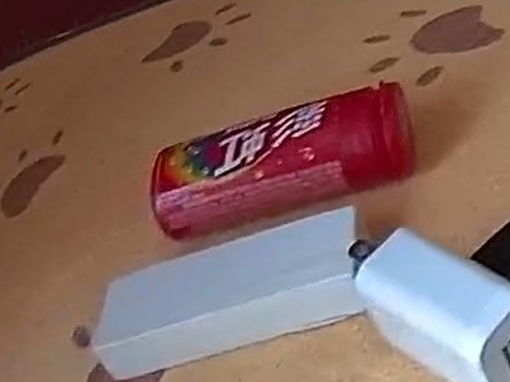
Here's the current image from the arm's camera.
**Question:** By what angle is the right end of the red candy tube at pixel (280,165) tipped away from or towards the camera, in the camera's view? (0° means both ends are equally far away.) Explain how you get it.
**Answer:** Ends: right (412,122); left (152,212)
Axis, left to right (right, down, forward): [0.91, -0.28, -0.29]
Result: Towards by 15°.

